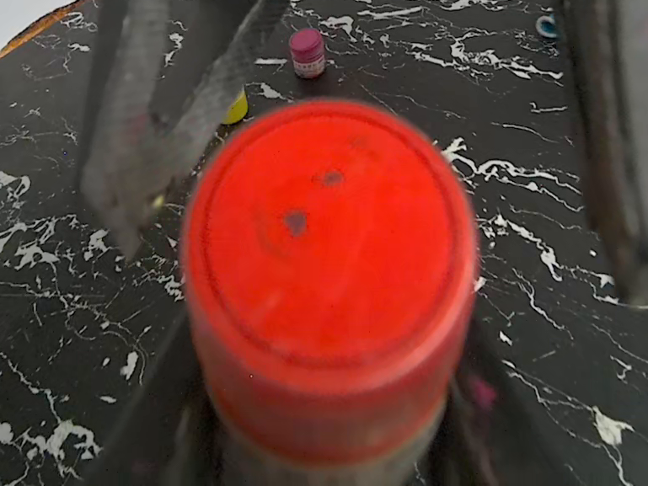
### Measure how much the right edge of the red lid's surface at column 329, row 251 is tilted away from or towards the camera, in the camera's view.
away by 1°

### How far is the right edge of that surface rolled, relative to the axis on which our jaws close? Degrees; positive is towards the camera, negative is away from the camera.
-1

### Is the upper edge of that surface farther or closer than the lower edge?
farther

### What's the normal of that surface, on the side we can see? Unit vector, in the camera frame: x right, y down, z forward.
x=0.01, y=-0.47, z=-0.88

